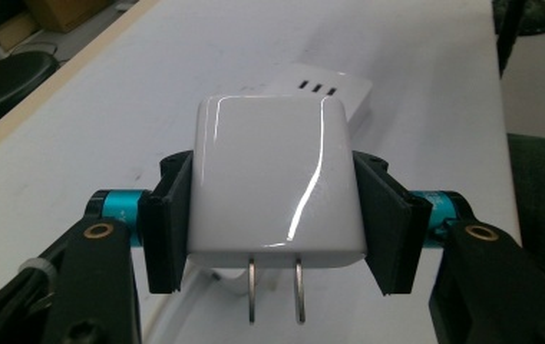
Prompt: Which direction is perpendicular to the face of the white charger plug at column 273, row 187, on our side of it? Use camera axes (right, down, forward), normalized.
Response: [0.02, -0.39, -0.92]

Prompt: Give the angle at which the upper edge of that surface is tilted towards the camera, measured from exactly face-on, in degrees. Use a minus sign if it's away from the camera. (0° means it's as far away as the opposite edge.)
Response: -20

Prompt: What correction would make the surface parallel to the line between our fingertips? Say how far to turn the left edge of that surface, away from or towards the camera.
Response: Turn it towards the camera by 4°.

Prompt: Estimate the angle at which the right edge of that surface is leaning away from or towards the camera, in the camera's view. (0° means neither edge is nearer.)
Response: Away from the camera by 1°.

